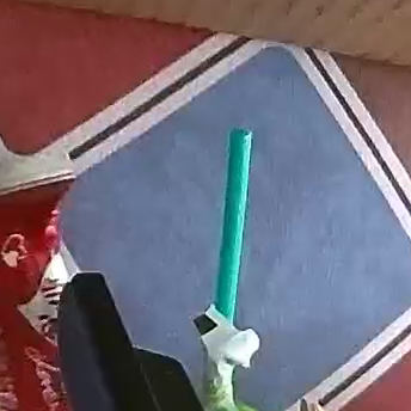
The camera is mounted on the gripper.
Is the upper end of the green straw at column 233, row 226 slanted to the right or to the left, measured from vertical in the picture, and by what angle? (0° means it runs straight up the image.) To the right by 5°
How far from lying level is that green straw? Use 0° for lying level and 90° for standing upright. 28°
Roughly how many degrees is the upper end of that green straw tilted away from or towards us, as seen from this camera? Towards us by 23°
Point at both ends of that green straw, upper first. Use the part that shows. column 240, row 128 and column 223, row 323
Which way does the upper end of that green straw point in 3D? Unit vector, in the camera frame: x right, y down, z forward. x=0.06, y=-0.93, z=-0.35
